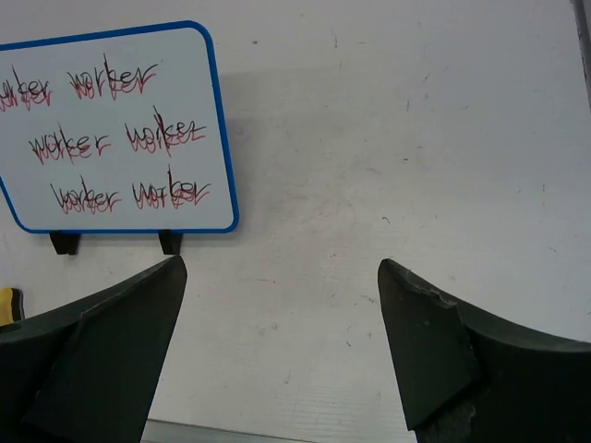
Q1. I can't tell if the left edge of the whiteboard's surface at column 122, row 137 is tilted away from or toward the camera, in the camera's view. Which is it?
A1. away

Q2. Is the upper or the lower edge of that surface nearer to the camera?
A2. upper

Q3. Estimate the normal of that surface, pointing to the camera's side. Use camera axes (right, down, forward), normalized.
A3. (-0.17, 0.38, -0.91)

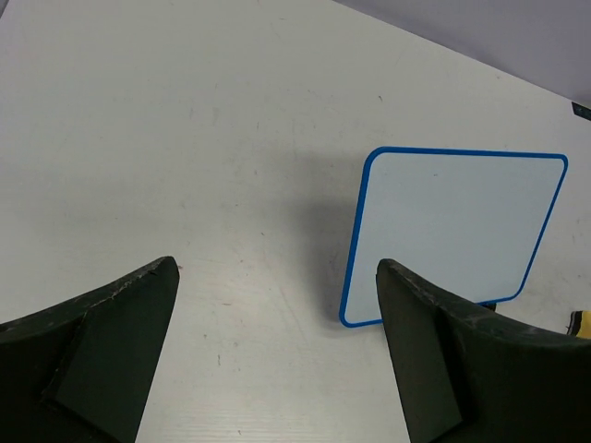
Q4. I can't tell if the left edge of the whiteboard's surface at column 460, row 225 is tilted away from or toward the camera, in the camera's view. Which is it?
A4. toward

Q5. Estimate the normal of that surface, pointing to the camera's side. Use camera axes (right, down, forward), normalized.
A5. (0.27, 0.36, -0.89)

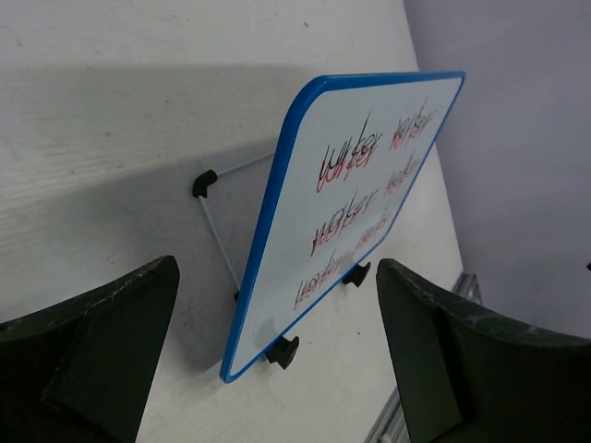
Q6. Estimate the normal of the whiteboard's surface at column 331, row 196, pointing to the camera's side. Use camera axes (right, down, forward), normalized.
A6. (0.79, 0.49, -0.38)

